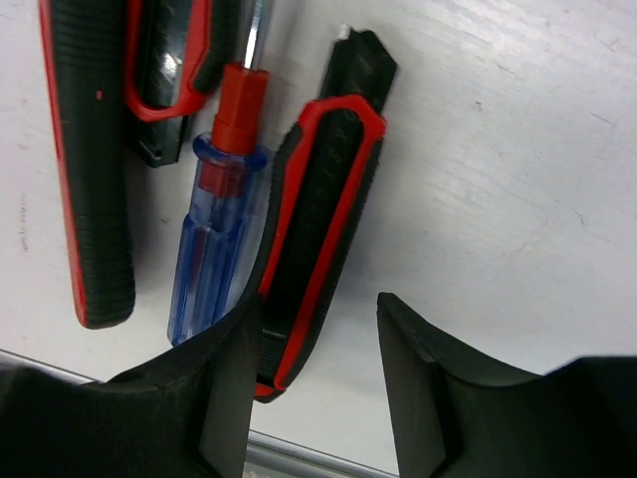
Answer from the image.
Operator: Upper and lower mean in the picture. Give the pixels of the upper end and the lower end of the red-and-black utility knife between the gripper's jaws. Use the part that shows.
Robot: <363, 29> and <269, 403>
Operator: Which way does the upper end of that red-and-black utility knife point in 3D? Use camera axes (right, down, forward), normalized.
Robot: [0.23, -0.88, -0.41]
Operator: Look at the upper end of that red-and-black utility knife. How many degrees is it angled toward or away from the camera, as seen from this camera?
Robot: 27° toward the camera
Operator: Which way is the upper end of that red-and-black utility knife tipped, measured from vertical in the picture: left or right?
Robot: right
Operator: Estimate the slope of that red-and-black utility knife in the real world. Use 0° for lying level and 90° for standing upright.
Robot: 5°
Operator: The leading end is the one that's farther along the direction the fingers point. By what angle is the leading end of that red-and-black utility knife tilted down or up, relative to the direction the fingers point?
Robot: 67° up
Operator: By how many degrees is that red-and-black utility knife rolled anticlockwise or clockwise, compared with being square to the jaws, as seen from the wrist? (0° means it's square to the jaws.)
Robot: 15° clockwise
